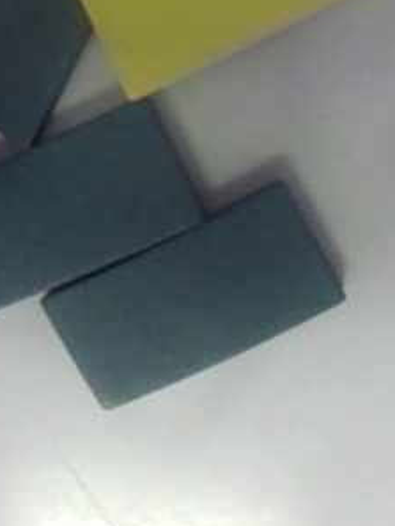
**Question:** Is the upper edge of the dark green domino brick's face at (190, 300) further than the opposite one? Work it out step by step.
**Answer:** Normal (right, down, forward): x=-0.06, y=0.24, z=-0.97
Result: No.

